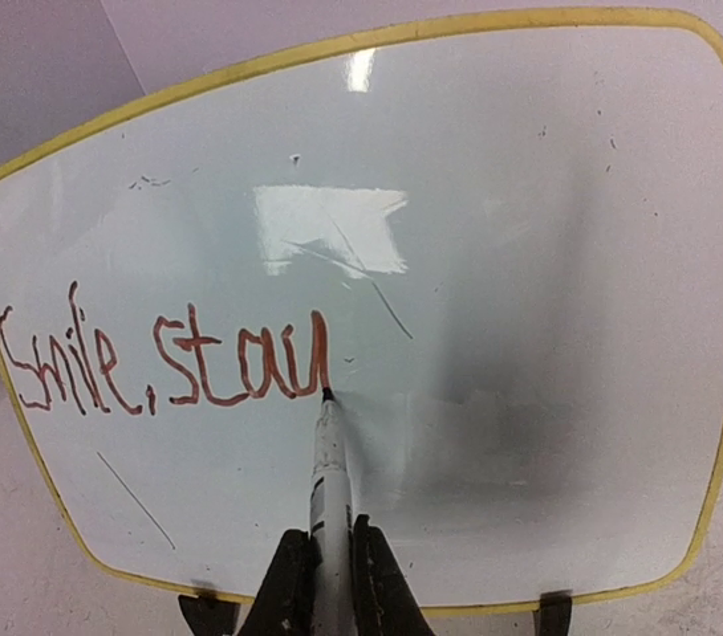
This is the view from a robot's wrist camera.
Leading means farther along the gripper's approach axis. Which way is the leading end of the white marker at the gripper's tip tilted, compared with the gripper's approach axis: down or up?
Down
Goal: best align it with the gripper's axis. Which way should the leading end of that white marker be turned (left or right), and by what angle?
0°
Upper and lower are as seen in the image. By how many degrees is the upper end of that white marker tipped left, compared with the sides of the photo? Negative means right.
1
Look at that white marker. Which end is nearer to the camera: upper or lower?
The lower end
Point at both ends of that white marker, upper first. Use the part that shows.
329,388 and 333,635
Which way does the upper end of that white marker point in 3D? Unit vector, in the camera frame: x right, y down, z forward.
(-0.07, -0.24, 0.97)
